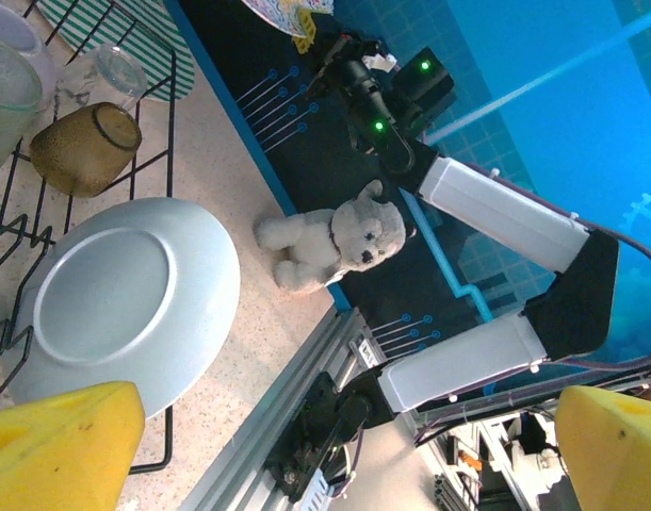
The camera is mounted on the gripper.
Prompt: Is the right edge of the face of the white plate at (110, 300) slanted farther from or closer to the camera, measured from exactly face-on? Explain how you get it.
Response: Normal (right, down, forward): [-0.21, -0.48, -0.86]
Result: Closer.

